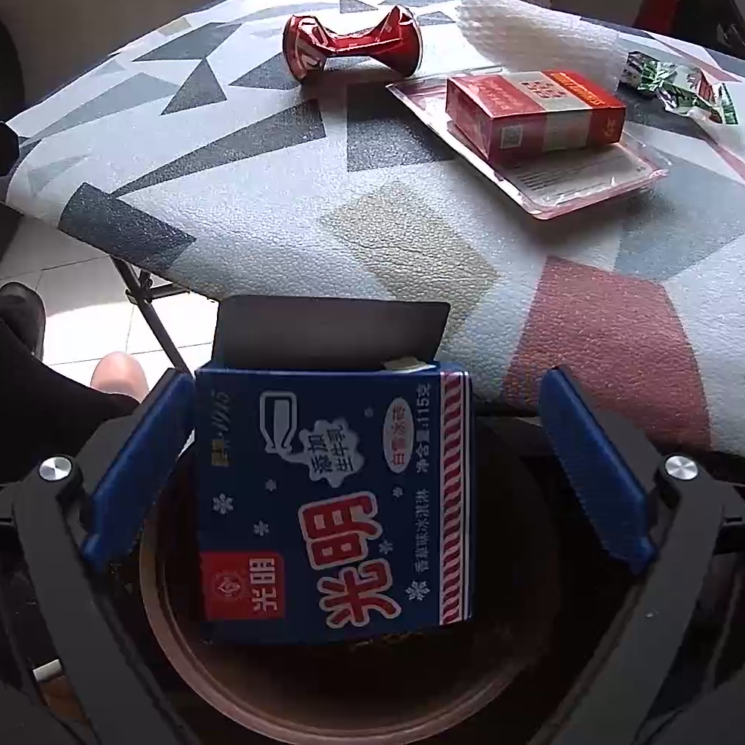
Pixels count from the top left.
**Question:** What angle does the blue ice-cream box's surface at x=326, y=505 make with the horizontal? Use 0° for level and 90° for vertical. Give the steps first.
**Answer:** Normal (right, down, forward): x=0.20, y=-0.02, z=-0.98
Up: x=-0.05, y=-0.53, z=-0.85
Result: 34°

